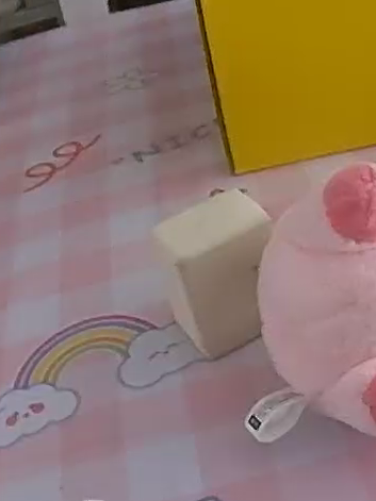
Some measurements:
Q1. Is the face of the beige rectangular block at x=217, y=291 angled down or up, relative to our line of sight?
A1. Down.

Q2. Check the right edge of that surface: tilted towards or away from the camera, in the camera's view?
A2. Away.

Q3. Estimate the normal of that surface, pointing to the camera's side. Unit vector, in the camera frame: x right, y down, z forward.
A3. [0.37, 0.42, -0.83]

